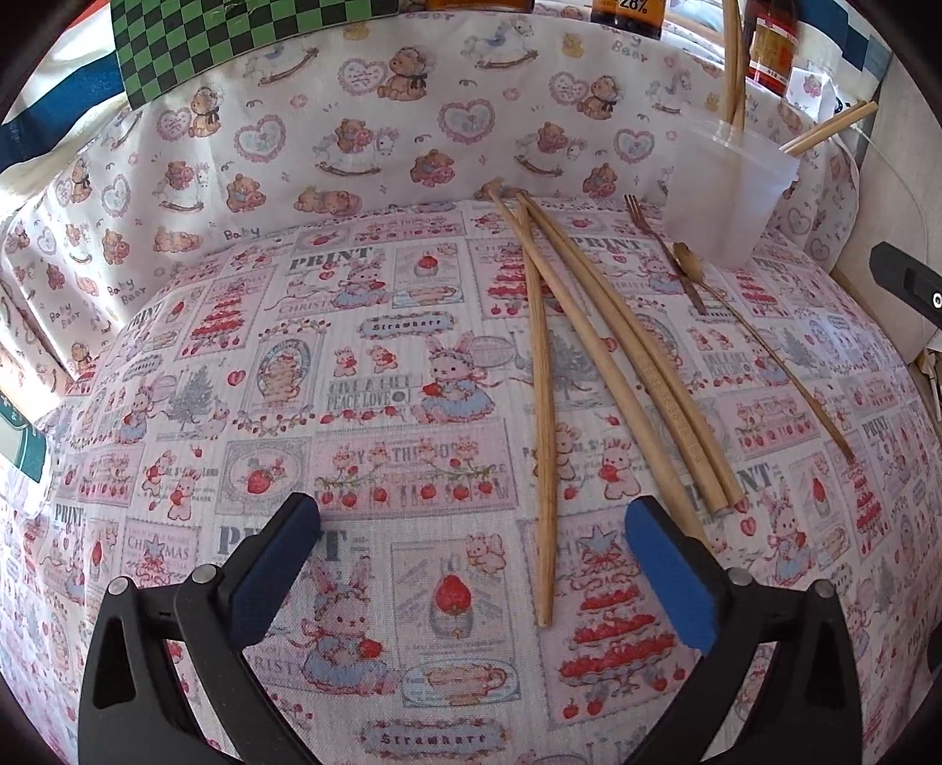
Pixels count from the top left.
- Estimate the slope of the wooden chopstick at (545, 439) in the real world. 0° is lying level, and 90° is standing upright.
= 1°
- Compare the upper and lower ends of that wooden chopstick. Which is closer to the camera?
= Lower
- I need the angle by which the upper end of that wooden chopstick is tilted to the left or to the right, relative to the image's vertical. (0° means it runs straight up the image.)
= 2° left
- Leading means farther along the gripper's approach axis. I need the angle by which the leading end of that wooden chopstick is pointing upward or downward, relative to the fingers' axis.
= 42° up
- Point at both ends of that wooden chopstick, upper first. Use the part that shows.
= (530, 250) and (546, 627)
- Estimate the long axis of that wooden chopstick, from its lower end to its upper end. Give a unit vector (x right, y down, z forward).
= (0.06, -0.82, 0.57)
